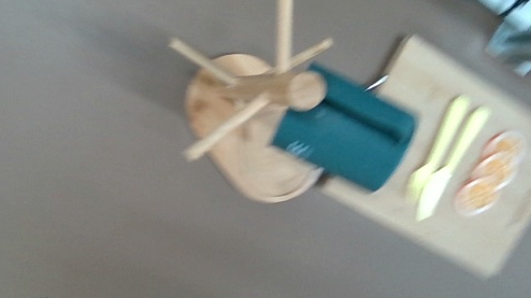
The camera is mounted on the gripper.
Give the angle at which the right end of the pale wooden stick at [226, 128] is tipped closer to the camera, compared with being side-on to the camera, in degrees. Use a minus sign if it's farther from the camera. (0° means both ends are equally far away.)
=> -23
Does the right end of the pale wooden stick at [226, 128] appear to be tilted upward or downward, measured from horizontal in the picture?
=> up
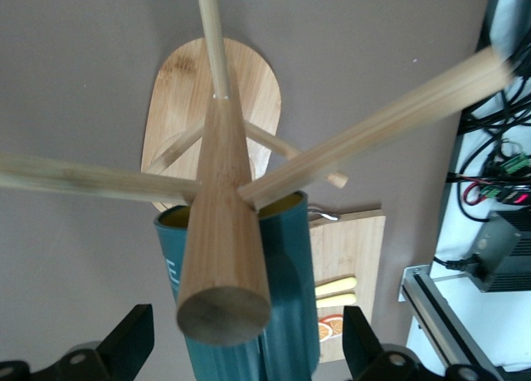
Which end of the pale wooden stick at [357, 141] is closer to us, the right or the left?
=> right
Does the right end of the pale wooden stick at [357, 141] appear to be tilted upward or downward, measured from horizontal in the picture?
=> up
